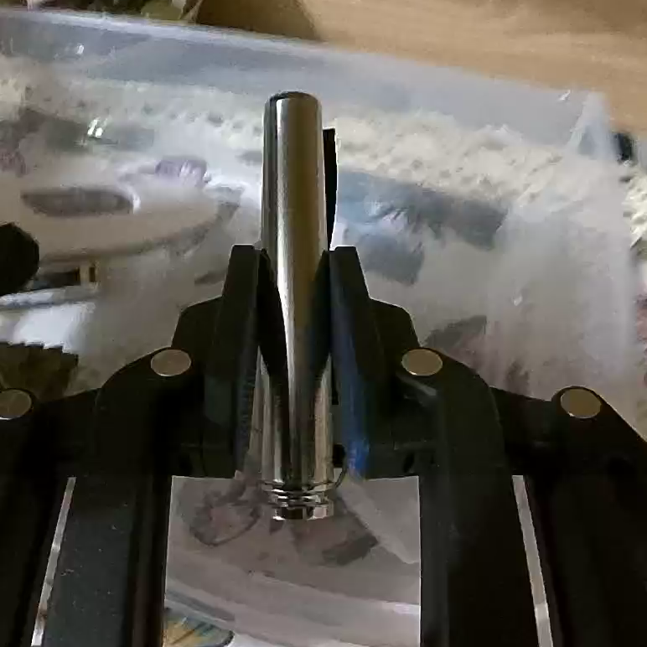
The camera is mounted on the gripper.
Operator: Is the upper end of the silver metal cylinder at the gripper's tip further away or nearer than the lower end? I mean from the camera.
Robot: further away
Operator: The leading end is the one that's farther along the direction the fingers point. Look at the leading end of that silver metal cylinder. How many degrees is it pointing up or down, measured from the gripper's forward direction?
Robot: 44 degrees up
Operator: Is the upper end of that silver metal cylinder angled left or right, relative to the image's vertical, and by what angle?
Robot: 1 degree left
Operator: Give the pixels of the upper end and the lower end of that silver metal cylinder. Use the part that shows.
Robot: [292, 92] and [298, 519]
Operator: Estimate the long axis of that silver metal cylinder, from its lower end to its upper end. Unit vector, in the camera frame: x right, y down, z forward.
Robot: [-0.03, -0.98, 0.19]
